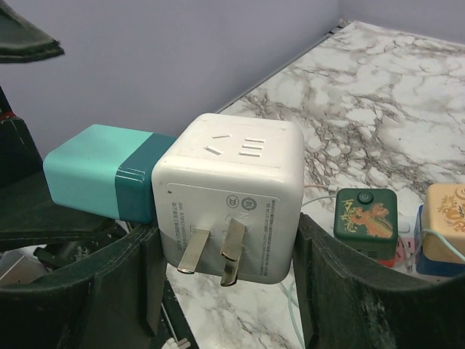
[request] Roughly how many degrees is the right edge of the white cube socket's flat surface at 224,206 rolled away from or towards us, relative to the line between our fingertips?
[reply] 9 degrees towards us
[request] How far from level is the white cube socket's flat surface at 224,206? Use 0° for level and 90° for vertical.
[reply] 68 degrees
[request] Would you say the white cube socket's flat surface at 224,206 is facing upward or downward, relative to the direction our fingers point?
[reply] upward
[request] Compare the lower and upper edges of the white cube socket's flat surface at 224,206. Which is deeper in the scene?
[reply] the lower edge
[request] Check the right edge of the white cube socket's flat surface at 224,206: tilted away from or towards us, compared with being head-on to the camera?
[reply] towards us
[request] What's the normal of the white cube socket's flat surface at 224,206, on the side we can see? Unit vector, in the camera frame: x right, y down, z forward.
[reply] [-0.19, 0.49, -0.85]
